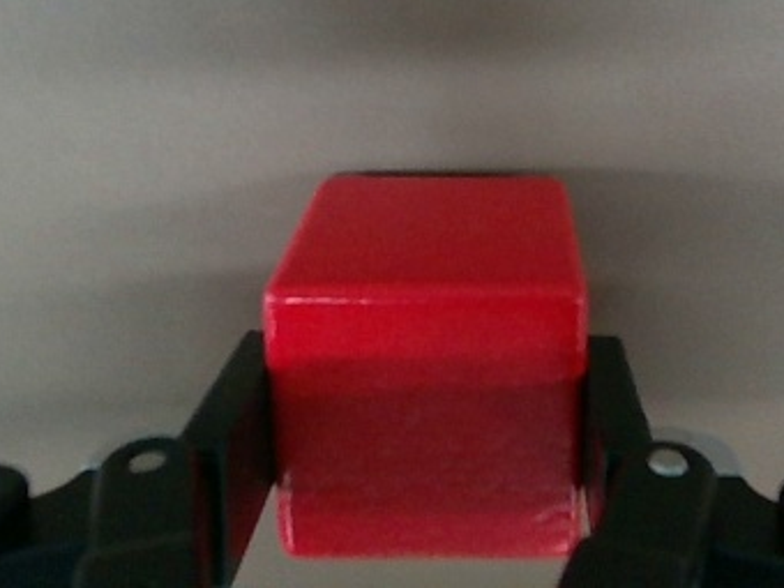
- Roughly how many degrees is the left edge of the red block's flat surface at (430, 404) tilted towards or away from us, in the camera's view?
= Away by 4 deg.
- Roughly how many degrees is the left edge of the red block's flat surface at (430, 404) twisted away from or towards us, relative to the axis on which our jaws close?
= 0 deg.
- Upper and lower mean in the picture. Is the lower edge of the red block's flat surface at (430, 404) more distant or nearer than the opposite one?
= More distant.
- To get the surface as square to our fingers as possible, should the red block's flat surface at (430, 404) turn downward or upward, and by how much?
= Turn it up by 4 deg.
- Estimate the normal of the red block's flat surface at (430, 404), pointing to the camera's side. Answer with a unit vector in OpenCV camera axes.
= [-0.11, 0.41, -0.91]
